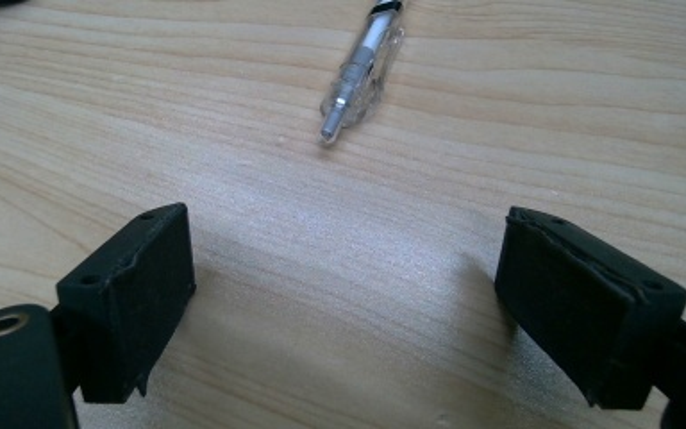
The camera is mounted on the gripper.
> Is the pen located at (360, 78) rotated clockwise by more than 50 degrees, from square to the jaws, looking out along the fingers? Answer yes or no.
no
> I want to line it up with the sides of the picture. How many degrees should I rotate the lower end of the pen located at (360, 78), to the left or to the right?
turn it 28 degrees right
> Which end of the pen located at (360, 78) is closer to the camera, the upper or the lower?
lower
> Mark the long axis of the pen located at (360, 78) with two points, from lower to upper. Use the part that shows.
(324, 145) and (401, 1)
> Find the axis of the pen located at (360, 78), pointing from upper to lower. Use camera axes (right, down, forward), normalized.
x=-0.38, y=0.82, z=-0.42
